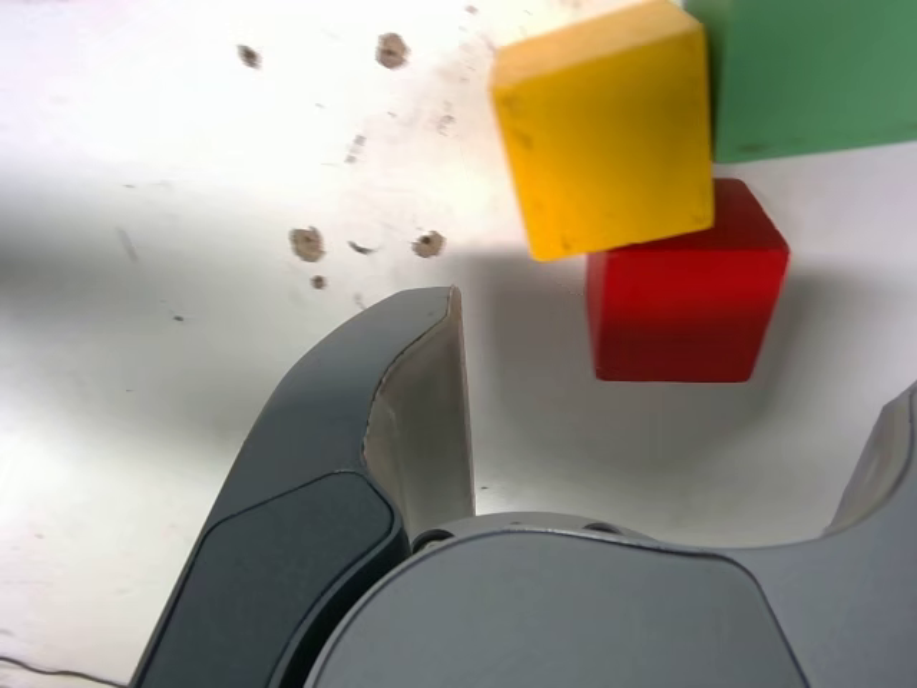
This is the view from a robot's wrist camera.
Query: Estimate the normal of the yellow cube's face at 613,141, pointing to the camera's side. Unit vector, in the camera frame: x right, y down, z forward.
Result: x=-0.11, y=0.57, z=-0.81
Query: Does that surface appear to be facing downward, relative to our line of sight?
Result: yep
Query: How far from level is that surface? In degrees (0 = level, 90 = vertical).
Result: 3 degrees
